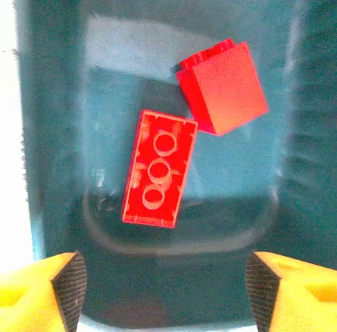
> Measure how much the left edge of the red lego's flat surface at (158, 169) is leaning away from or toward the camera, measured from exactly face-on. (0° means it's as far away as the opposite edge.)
9 degrees toward the camera.
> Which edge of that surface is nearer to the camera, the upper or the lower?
The upper edge.
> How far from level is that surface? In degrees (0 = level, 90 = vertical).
1 degree.
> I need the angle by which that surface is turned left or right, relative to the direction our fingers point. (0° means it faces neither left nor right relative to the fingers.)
10 degrees right.
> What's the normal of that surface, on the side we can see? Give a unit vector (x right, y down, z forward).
x=0.19, y=0.23, z=-0.96
